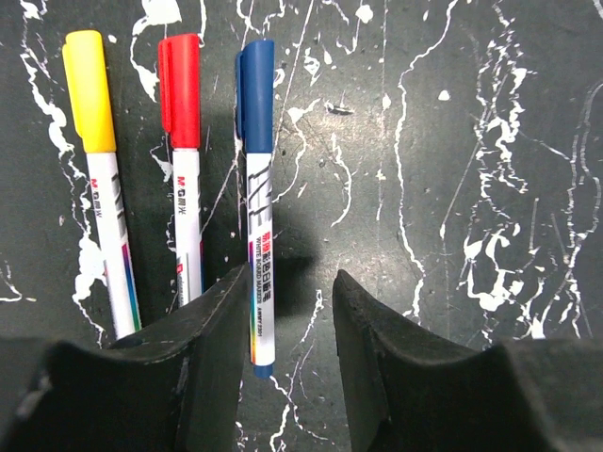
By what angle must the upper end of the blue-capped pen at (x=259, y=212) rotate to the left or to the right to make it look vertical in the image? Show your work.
Ends: upper (x=254, y=40); lower (x=265, y=378)
Result: Turn it right by 2°
